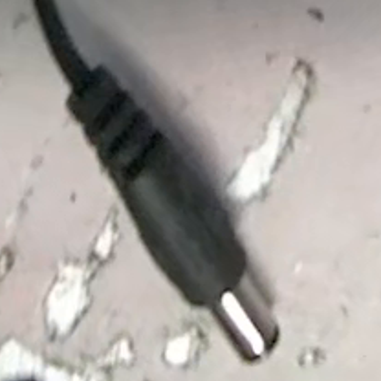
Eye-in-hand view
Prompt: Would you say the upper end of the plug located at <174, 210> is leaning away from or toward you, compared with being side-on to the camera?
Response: Toward.

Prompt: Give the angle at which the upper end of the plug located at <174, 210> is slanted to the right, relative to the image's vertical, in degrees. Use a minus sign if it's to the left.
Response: -34

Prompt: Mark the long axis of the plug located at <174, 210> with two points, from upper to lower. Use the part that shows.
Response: <84, 75> and <269, 353>

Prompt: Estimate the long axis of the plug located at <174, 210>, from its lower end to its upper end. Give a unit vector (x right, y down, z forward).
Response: (-0.55, -0.72, -0.42)

